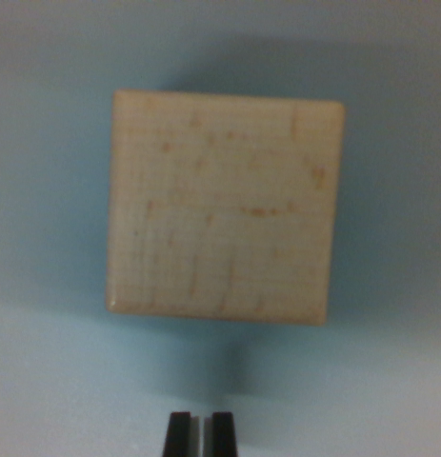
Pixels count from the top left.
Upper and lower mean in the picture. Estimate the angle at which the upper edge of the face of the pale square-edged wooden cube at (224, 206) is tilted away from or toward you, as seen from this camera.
4° toward me
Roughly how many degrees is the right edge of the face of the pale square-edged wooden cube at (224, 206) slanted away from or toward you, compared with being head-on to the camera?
2° away from me
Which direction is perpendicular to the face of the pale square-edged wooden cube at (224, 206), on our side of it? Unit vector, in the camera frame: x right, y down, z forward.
x=0.02, y=0.10, z=-0.99
